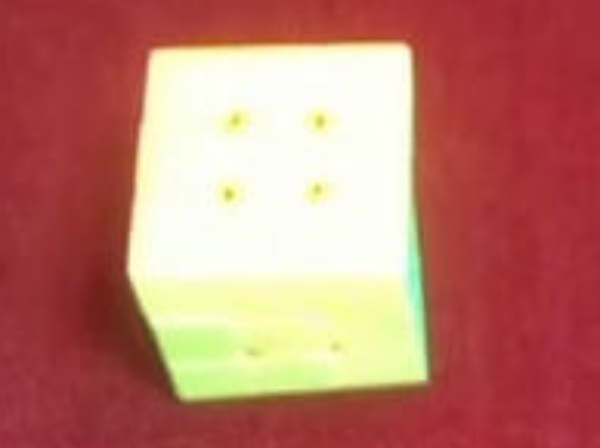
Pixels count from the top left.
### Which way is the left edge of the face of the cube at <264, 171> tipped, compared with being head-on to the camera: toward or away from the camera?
Away

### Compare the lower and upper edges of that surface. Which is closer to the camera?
Lower

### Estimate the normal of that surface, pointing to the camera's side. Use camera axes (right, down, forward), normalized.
x=-0.10, y=-0.55, z=-0.83

